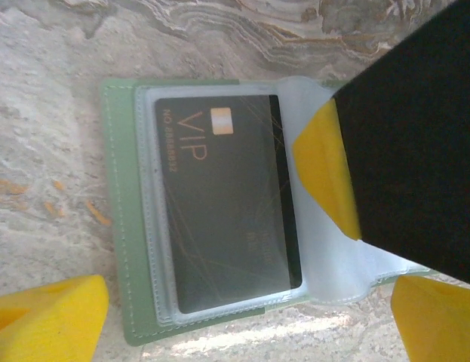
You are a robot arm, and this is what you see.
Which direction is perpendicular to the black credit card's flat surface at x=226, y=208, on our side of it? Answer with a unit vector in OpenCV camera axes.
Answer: [0.23, -0.04, -0.97]
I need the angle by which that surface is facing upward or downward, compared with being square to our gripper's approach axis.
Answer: 28° upward.
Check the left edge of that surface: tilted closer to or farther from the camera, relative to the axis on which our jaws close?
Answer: Closer to the camera.
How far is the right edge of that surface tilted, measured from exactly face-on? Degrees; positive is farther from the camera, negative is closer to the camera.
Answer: 12
